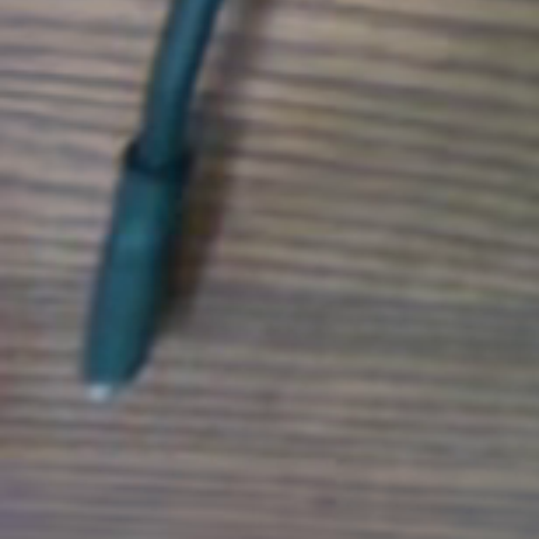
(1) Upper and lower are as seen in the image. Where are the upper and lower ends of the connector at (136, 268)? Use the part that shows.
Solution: (163, 146) and (107, 397)
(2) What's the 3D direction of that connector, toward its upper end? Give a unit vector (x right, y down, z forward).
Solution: [0.11, -0.70, -0.70]
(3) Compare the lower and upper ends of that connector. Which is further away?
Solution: lower
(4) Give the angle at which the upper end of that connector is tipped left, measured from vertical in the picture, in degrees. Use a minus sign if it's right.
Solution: -12
